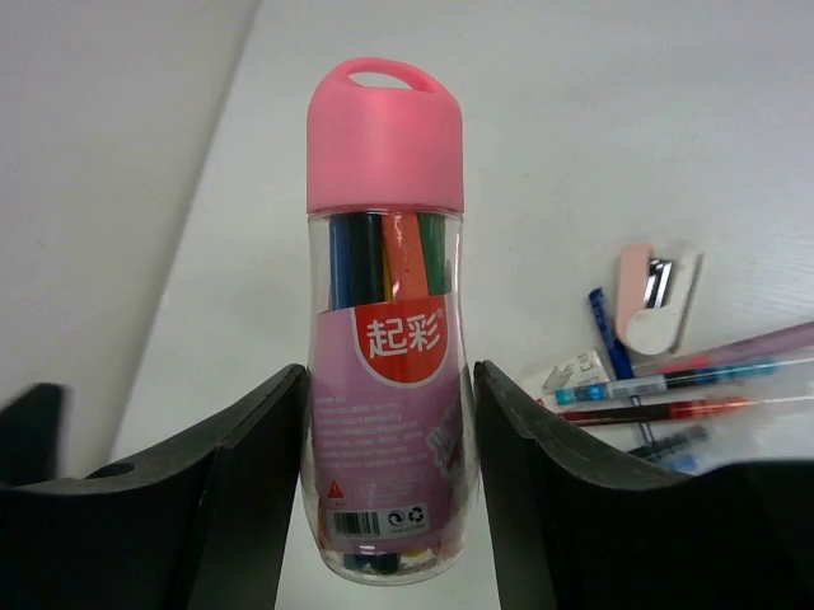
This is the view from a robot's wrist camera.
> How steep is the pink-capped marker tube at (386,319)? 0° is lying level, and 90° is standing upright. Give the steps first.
Ends: upper (384,59); lower (388,584)
Axis, lower to upper (right, down, forward): [0.00, -1.00, -0.05]
Up: [-0.52, -0.19, -0.83]
Result: 14°
